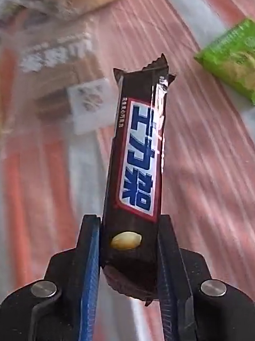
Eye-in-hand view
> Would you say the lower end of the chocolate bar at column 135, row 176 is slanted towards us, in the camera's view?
yes
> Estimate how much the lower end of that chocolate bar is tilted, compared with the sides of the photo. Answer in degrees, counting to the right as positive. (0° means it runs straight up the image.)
-6
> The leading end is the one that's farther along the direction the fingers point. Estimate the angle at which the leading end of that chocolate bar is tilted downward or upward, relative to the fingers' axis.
36 degrees up
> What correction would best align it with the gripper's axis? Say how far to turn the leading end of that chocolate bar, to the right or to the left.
turn it 8 degrees left
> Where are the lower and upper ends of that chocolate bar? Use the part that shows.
column 121, row 298 and column 147, row 53
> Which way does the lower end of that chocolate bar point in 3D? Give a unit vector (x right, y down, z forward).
x=-0.10, y=0.82, z=-0.56
